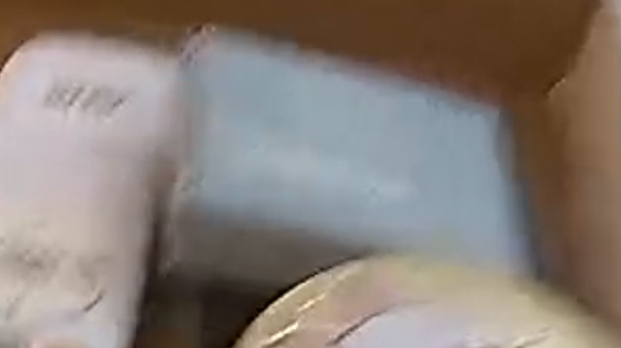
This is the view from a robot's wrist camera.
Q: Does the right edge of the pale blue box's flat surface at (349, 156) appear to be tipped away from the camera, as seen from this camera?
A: Yes
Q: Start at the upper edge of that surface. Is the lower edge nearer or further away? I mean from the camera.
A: Nearer
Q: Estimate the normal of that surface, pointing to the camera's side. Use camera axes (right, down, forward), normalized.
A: (0.37, -0.68, -0.64)
